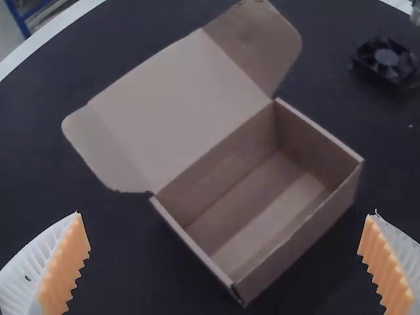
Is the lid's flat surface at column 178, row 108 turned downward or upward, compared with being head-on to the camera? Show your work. Normal (right, down, forward): x=0.10, y=-0.27, z=-0.96
Result: up
